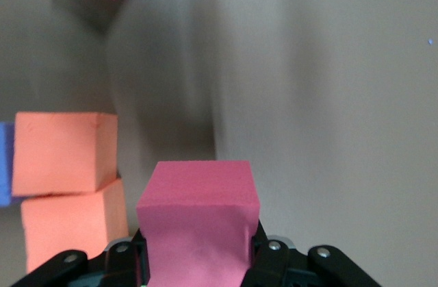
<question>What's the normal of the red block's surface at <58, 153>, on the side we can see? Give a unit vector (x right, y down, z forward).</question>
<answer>x=0.09, y=0.04, z=-1.00</answer>
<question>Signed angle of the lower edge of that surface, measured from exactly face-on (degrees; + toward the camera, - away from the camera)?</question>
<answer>-4</answer>
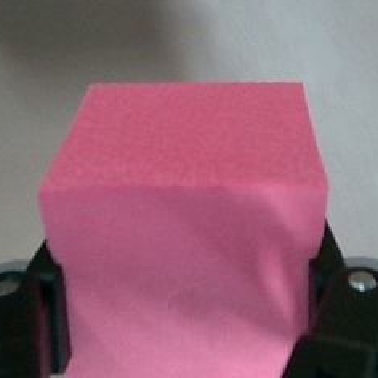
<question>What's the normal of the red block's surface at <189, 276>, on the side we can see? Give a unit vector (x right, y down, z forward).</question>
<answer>x=-0.04, y=0.49, z=-0.87</answer>
